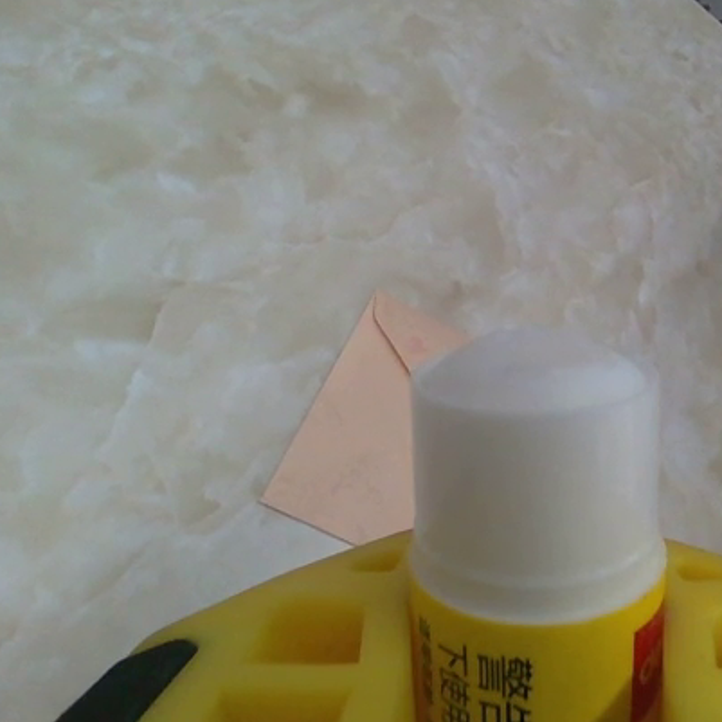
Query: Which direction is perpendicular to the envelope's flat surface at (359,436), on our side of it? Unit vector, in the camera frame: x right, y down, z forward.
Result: (0.19, -0.38, -0.90)
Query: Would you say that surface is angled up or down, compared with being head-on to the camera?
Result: up
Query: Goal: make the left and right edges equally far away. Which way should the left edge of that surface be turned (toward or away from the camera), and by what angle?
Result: turn it away from the camera by 11 deg
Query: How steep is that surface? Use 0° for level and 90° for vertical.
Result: 1 deg
